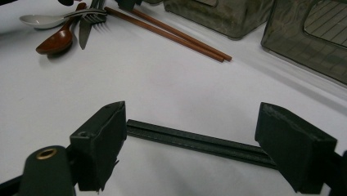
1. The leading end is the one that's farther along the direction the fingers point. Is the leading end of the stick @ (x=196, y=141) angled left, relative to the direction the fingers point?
yes
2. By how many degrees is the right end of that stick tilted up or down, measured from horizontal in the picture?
down by 12 degrees
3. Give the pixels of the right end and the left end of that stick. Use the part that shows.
(x=277, y=159) and (x=126, y=126)
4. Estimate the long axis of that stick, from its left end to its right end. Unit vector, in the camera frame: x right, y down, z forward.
x=0.95, y=0.15, z=-0.27
